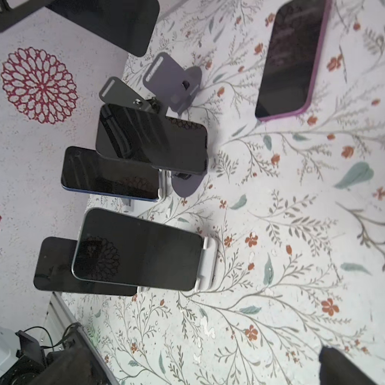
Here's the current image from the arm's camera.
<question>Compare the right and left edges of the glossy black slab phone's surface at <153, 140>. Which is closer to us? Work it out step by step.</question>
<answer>Normal (right, down, forward): x=0.26, y=-0.29, z=-0.92
Result: left</answer>
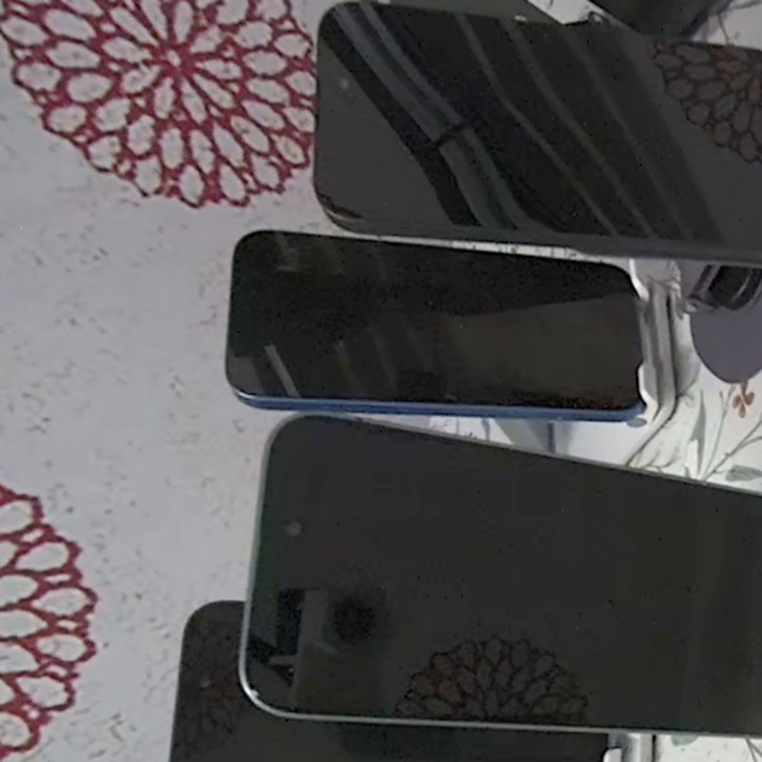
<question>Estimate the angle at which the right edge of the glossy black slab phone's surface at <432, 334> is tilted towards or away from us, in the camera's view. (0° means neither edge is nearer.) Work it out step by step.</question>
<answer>Normal (right, down, forward): x=-0.08, y=-0.52, z=-0.85
Result: towards by 2 deg</answer>
